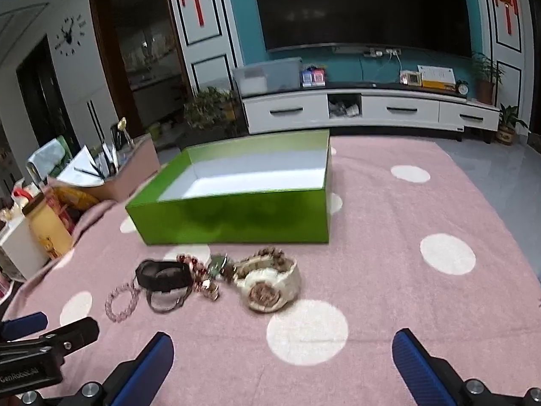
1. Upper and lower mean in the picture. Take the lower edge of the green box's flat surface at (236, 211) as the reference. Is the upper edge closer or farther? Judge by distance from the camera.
closer
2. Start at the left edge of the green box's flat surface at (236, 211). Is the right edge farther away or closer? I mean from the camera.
closer
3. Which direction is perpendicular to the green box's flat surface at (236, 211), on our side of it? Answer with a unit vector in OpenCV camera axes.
(-0.20, 0.55, -0.81)
